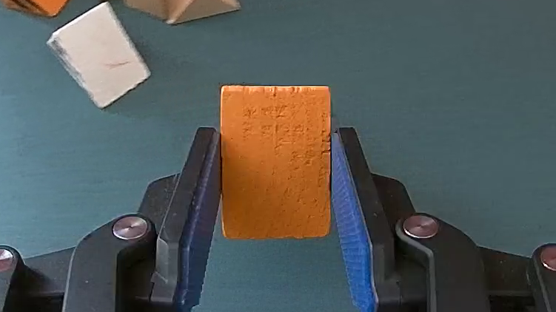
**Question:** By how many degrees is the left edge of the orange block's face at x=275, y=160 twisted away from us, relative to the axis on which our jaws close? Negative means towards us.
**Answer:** 0

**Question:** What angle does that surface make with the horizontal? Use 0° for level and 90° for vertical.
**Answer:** 41°.

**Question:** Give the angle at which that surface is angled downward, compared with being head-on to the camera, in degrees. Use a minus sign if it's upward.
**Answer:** 13

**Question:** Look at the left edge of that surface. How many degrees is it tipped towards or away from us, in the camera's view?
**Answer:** 0°.

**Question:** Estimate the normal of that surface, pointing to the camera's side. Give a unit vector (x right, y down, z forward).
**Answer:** x=0.01, y=0.22, z=-0.98

